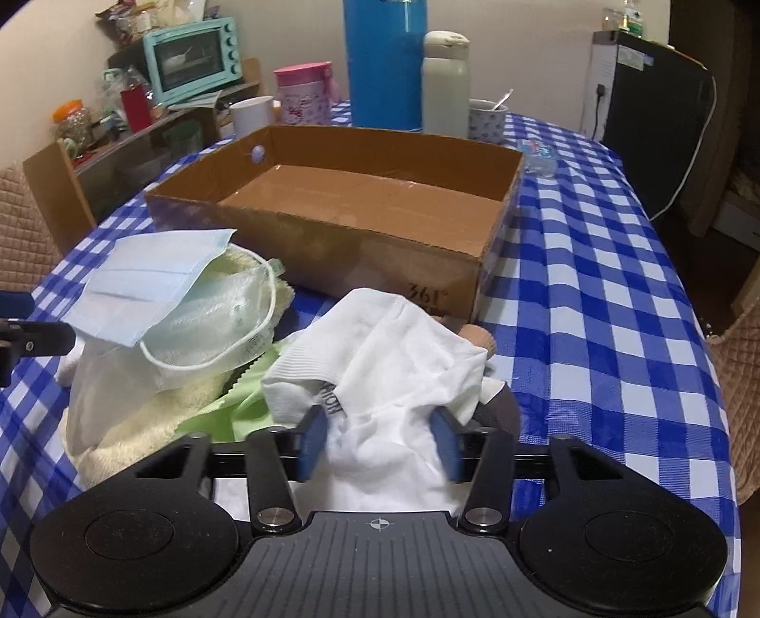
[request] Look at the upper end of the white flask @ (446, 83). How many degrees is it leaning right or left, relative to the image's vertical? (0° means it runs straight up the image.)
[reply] Right by 1°
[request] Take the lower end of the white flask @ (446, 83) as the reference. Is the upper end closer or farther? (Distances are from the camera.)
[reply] Closer
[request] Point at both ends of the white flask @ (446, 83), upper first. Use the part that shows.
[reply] (446, 31) and (445, 136)
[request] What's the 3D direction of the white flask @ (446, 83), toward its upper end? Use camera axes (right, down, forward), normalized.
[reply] [-0.05, -0.68, -0.73]
